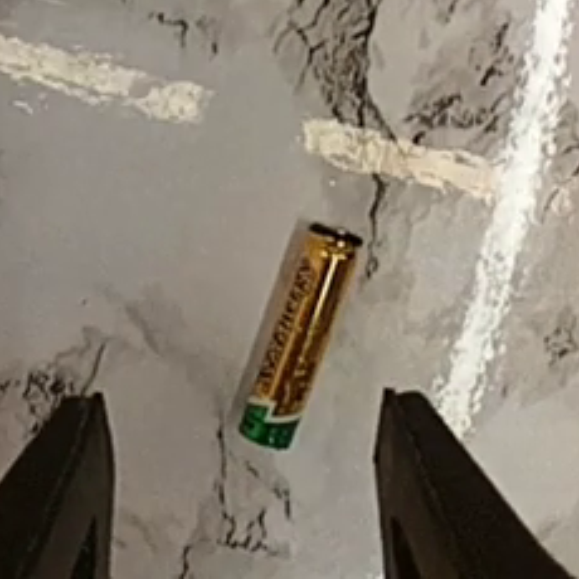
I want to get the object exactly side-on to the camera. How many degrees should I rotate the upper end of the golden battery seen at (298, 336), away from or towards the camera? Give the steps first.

Ends: upper (336, 229); lower (258, 443)
Axis, lower to upper (right, down, forward): [0.32, -0.93, -0.16]
Result: turn it away from the camera by 12 deg

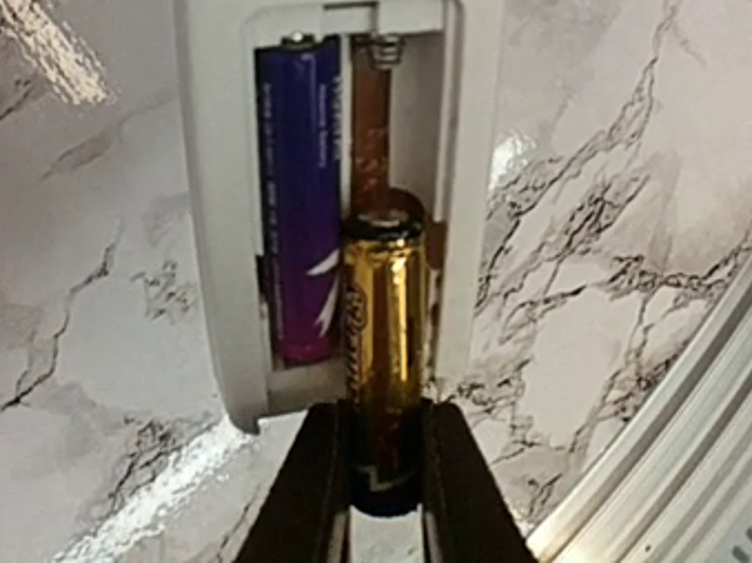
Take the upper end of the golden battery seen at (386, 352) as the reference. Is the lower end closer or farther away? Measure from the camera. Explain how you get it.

Ends: lower (385, 513); upper (387, 191)
Axis, upper to lower (right, down, forward): [0.00, 0.90, 0.44]
Result: farther away

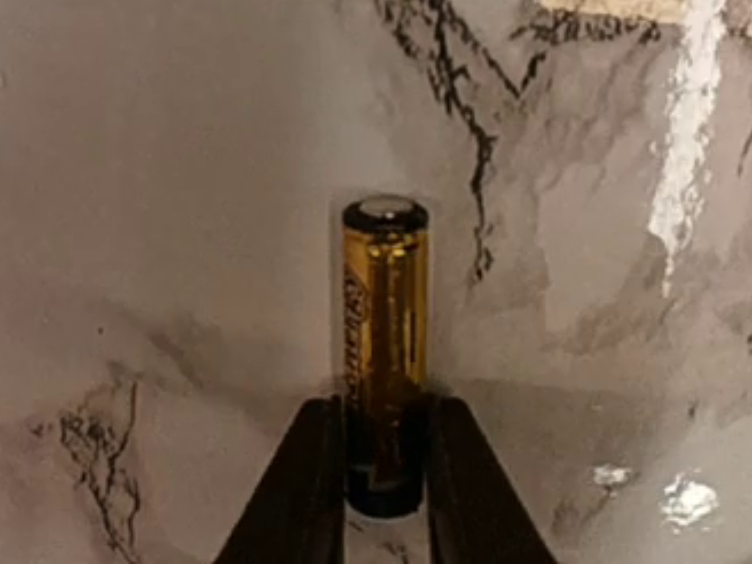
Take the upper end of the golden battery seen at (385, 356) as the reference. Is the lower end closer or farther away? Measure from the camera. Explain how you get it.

Ends: lower (385, 517); upper (386, 195)
Axis, upper to lower (right, down, forward): [0.00, 0.94, 0.34]
Result: farther away

